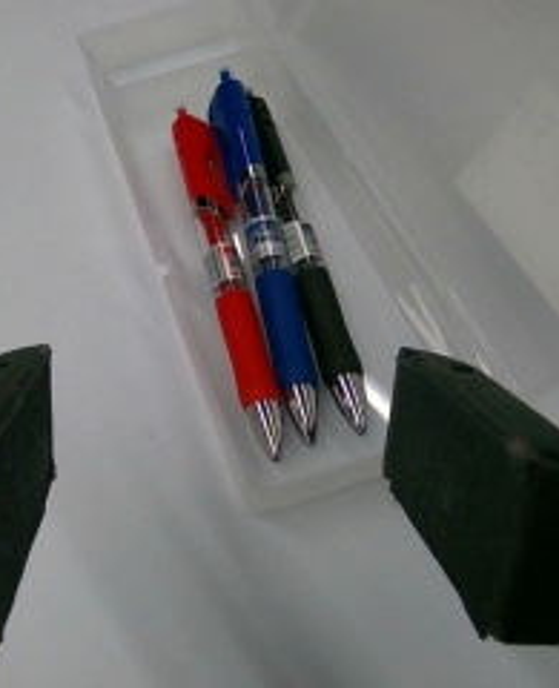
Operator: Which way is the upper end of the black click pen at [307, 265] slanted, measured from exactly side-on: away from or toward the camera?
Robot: Away
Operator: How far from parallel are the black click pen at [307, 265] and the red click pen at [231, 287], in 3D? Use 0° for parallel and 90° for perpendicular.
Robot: 1°
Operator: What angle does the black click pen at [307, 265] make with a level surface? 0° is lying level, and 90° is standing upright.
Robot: 1°
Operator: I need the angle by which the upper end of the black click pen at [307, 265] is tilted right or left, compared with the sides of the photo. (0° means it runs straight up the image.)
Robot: Left by 18°
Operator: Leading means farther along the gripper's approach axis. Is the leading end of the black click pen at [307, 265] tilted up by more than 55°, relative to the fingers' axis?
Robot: No
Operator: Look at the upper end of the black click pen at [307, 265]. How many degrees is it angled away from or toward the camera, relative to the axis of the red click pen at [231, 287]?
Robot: Away by 1°
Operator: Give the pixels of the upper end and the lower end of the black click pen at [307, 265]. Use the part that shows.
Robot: [252, 95] and [361, 431]
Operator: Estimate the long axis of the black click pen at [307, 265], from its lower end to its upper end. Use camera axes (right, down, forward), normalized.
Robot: [-0.22, -0.84, 0.50]
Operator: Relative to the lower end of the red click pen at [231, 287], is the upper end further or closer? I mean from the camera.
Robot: Further
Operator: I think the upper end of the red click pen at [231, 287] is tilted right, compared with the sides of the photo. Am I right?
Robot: No
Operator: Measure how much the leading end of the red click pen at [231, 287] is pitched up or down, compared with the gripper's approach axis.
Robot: Up by 40°
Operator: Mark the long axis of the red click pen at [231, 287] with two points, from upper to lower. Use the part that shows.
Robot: [186, 108] and [274, 460]
